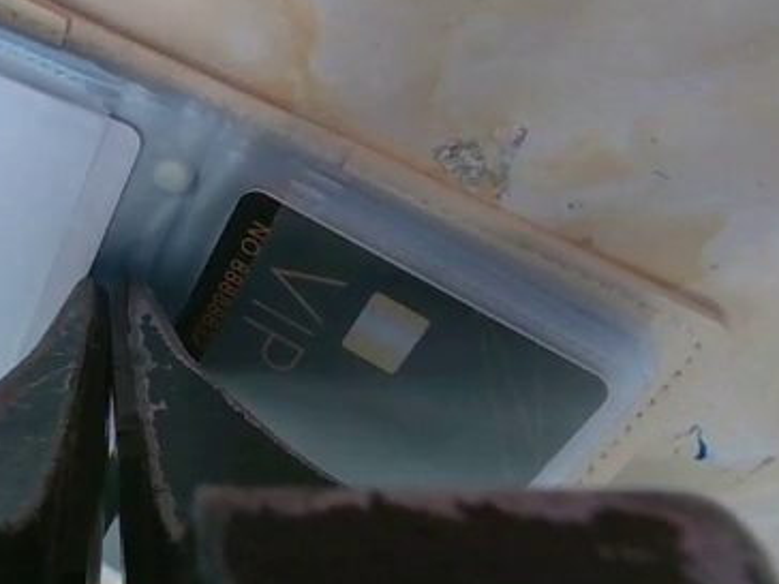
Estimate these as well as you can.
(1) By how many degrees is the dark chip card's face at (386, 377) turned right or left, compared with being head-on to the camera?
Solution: 1° left
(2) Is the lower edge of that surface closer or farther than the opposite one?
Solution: Farther
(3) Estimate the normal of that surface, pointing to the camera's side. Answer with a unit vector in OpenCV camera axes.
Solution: (0.00, 0.50, -0.87)
